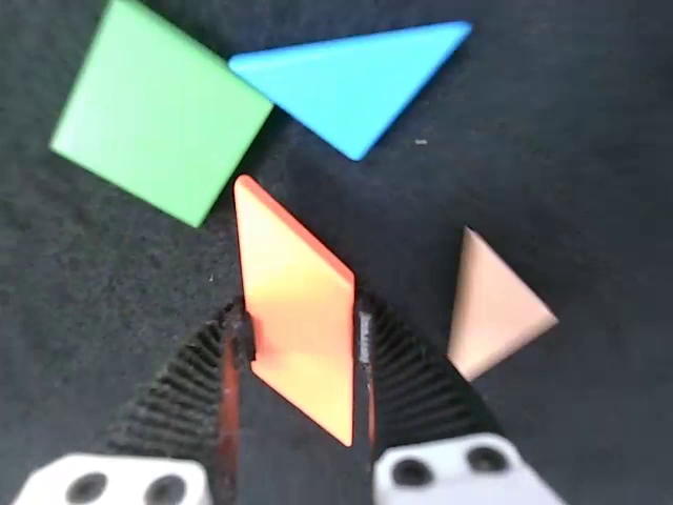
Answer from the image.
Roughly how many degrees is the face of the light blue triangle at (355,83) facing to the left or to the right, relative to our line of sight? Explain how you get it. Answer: Normal (right, down, forward): (0.02, 0.44, -0.90)
Result: 3 degrees right
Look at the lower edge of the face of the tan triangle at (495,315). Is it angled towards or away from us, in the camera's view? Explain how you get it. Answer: Normal (right, down, forward): (0.00, 0.40, -0.92)
Result: away
